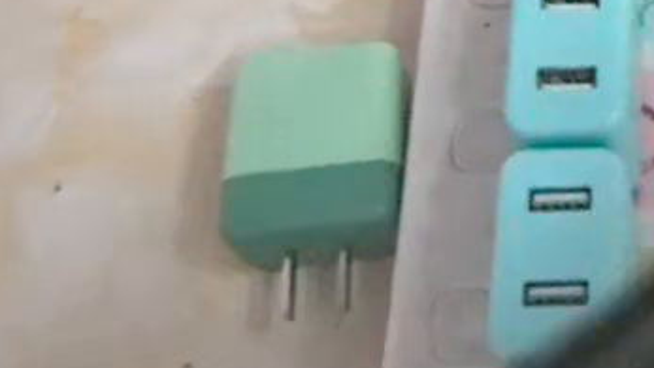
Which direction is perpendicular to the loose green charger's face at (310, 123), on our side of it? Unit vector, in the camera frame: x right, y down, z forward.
(-0.22, -0.42, -0.88)
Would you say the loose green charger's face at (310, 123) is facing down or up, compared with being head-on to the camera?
Up
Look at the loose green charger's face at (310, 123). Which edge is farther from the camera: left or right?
Left
